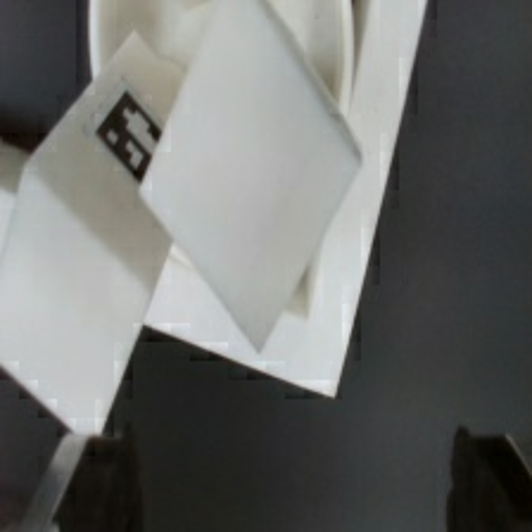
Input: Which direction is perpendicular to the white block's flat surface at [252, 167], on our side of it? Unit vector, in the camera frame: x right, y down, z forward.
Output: x=-0.01, y=0.36, z=-0.93
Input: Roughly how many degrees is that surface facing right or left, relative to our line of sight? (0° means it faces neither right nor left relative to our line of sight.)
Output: left by 2°
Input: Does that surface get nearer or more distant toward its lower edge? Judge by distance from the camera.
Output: more distant
